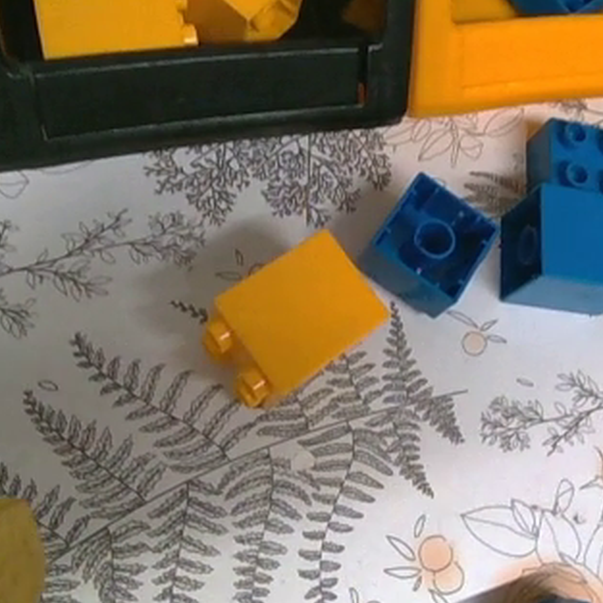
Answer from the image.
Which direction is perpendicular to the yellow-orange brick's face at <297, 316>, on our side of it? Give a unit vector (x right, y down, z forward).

(0.17, -0.27, -0.95)

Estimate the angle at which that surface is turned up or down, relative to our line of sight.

15 degrees up

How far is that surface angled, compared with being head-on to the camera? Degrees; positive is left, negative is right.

-10

